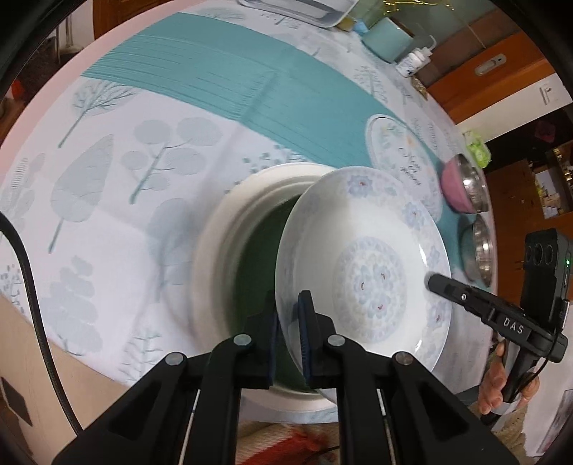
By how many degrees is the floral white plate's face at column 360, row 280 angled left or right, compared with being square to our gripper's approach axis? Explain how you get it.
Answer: Normal (right, down, forward): (0.36, -0.26, -0.90)
Fingers: (-0.02, -0.22, 0.98)
Result: 22 degrees right
